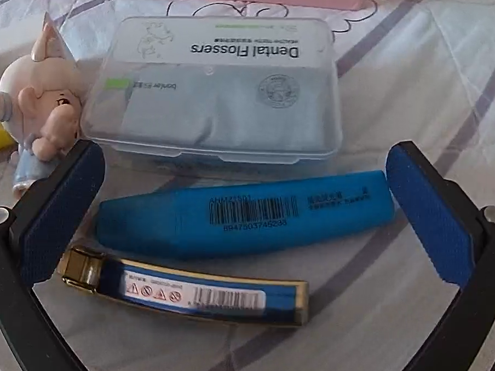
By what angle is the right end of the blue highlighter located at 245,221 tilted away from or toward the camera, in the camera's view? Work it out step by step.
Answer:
Ends: right 393,195; left 95,224
Axis, left to right (right, down, forward): x=0.99, y=-0.10, z=0.05
Result: 2 degrees away from the camera
